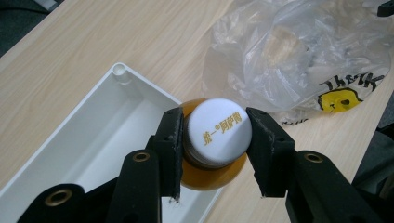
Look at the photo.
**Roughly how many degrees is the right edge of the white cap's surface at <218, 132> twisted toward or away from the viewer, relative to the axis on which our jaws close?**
Away by 11°

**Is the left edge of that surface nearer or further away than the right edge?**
Nearer

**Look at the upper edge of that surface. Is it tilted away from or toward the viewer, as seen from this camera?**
Away

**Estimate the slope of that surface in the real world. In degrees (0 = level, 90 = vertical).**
10°

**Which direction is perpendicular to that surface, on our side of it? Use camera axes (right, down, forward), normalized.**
(0.19, -0.26, -0.95)

